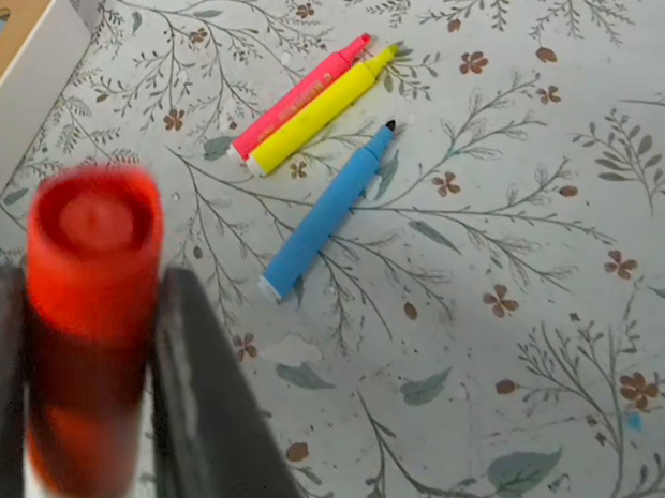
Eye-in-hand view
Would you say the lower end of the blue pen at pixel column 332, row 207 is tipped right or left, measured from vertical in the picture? left
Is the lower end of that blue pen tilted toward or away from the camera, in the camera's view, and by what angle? toward by 13°
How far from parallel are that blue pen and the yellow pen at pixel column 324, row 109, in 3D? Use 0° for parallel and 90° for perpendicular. 13°
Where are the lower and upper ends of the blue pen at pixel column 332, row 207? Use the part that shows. column 268, row 292 and column 395, row 123
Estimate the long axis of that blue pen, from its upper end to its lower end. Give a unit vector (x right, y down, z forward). (-0.63, 0.75, -0.19)
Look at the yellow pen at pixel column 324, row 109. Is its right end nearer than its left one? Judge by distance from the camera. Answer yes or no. no
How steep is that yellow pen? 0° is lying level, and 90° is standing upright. 1°
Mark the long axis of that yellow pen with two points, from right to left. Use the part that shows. column 398, row 46 and column 251, row 170
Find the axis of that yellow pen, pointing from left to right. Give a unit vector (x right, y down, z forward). (0.78, -0.62, 0.08)
